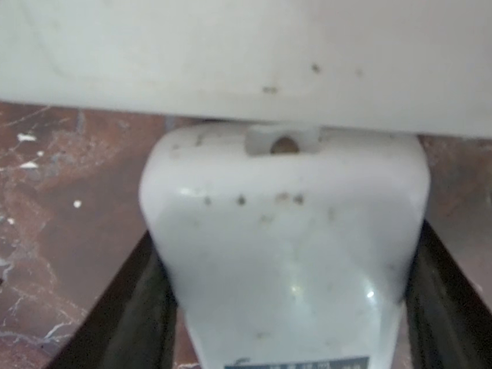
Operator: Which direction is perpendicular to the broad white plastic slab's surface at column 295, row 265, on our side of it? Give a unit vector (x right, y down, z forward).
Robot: [-0.11, 0.76, -0.64]
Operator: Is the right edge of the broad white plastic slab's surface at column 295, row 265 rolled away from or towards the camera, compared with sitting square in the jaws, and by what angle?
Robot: 2° towards
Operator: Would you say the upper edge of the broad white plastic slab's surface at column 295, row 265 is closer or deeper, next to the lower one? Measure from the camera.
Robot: closer
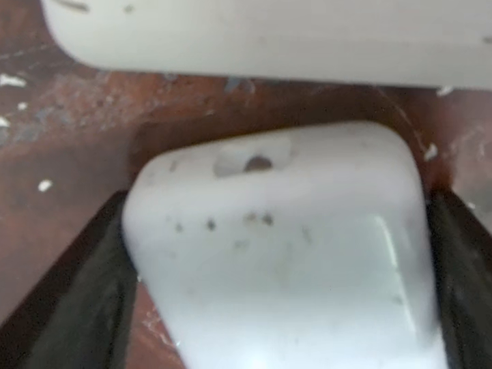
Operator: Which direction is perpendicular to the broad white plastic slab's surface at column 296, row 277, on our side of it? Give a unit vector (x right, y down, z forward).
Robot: [-0.15, 0.70, -0.70]
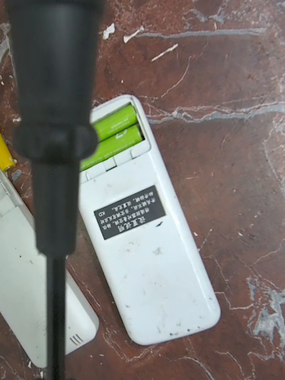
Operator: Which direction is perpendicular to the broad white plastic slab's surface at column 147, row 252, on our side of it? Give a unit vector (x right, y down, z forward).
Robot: [-0.02, 0.00, -1.00]
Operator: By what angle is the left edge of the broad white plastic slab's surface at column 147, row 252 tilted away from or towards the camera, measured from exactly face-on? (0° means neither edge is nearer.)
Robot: 0°
